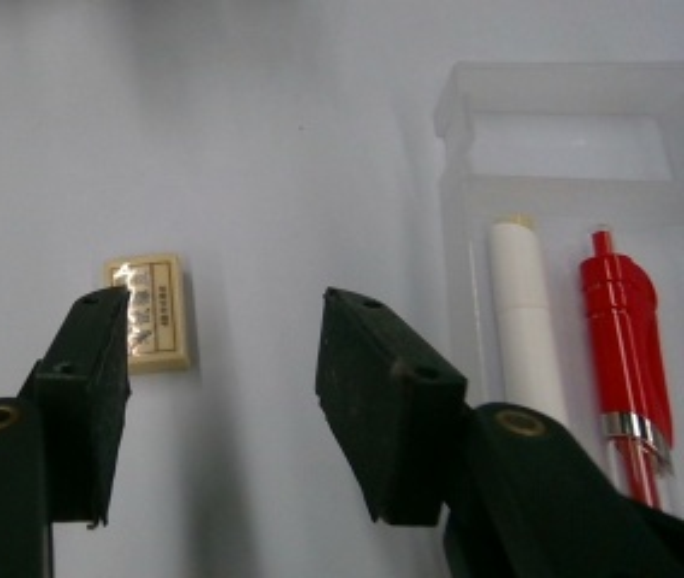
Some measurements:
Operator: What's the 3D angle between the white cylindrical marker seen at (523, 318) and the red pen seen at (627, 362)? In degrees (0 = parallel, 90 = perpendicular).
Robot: 6 deg
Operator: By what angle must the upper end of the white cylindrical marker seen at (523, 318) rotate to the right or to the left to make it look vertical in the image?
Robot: Turn it 8 deg right
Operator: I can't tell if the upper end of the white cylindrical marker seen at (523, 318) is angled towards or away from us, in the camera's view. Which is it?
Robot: Away
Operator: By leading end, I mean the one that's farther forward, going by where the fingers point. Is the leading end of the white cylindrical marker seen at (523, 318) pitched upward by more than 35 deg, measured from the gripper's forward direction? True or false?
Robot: True
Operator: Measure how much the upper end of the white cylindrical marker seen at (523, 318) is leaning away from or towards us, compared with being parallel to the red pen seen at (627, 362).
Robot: 6 deg towards
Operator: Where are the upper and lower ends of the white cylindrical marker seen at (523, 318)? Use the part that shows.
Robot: (509, 217) and (537, 424)
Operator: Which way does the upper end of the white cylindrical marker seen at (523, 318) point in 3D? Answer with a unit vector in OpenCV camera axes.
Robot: (-0.01, -0.94, 0.34)
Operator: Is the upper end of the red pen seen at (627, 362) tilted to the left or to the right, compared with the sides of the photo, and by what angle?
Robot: 8 deg left
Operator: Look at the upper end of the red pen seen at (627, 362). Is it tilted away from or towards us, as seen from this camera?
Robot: Away
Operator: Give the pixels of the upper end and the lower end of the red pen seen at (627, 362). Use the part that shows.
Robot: (609, 229) and (648, 506)
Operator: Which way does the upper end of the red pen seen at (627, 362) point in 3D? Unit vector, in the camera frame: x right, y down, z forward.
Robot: (0.07, -0.91, 0.41)
